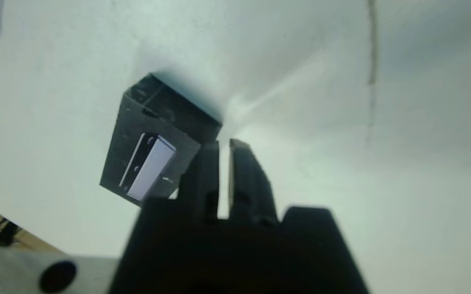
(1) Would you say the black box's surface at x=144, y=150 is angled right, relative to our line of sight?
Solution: no
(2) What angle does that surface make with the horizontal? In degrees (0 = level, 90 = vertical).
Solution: 2 deg
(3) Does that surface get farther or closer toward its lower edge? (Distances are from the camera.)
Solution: farther
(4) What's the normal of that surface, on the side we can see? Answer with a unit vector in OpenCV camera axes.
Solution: (-0.21, 0.64, -0.74)
